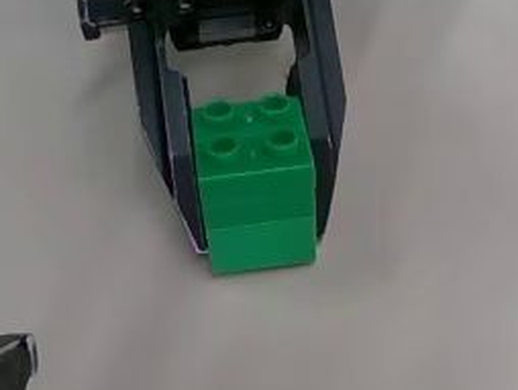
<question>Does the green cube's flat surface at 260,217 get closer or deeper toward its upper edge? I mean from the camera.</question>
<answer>closer</answer>
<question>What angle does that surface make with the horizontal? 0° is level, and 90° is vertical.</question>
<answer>83 degrees</answer>
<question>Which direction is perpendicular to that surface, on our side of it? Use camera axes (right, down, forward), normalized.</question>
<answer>x=0.05, y=0.65, z=-0.76</answer>
